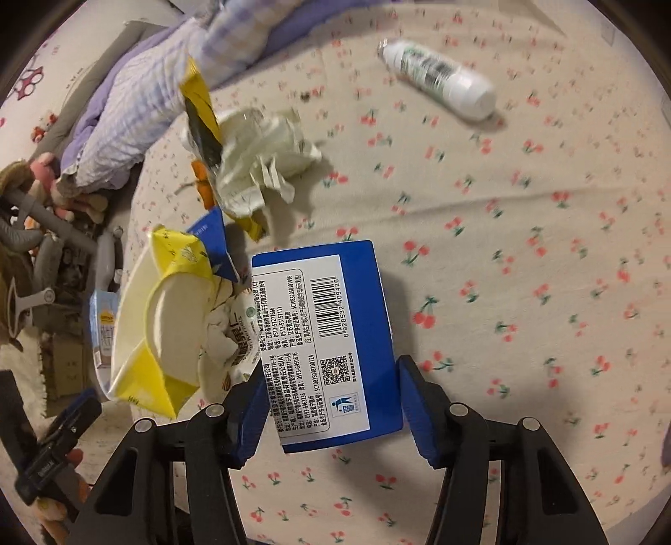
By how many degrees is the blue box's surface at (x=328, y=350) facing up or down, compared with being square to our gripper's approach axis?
24° up.

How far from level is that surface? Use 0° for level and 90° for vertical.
27°.

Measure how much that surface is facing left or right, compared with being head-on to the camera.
5° right.

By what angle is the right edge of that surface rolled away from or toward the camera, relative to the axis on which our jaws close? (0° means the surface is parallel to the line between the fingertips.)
7° away from the camera.

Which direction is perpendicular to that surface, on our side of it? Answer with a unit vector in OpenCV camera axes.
(0.12, -0.25, -0.96)

